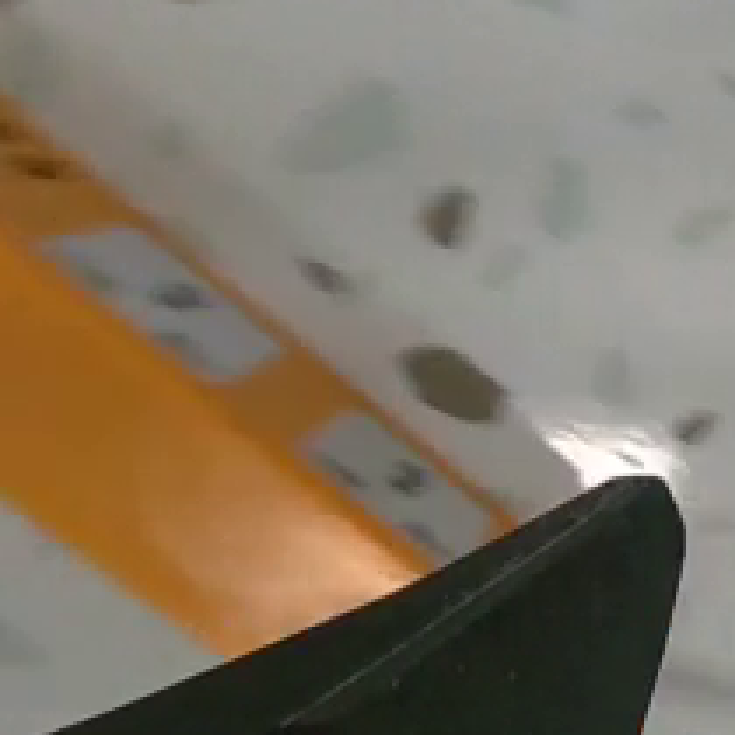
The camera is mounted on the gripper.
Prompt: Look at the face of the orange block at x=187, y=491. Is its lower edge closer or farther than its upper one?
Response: farther

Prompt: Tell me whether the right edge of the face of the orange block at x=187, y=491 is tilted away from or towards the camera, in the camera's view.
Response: towards

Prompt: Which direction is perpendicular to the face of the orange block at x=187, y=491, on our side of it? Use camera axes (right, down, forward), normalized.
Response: x=-0.22, y=0.20, z=-0.95

